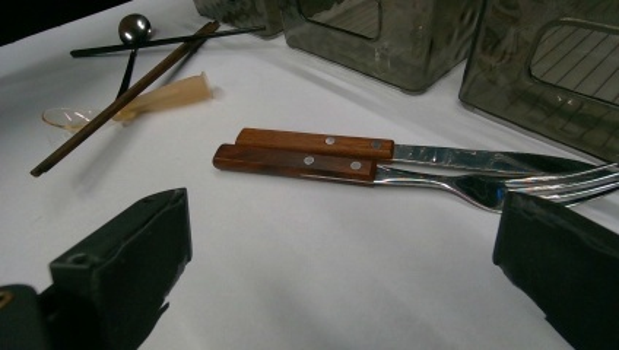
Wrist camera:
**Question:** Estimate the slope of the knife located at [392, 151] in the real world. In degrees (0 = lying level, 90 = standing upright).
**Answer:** 3°

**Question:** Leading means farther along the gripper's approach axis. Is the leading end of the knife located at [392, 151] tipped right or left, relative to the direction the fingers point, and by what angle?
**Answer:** 74° left

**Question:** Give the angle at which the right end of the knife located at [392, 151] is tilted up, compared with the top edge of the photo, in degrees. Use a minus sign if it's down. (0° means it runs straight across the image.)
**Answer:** -6

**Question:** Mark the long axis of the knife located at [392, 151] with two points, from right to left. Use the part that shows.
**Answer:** [593, 172] and [236, 135]

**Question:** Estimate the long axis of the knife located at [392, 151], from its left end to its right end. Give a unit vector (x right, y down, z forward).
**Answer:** x=0.96, y=0.13, z=-0.24

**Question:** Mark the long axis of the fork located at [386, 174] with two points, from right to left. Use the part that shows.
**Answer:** [616, 202] and [214, 154]

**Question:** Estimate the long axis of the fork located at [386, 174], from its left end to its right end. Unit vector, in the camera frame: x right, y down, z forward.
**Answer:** x=0.96, y=0.12, z=-0.24

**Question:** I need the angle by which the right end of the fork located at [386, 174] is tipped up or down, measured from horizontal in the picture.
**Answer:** 7° down

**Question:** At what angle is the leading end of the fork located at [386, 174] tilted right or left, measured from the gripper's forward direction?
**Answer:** 74° left

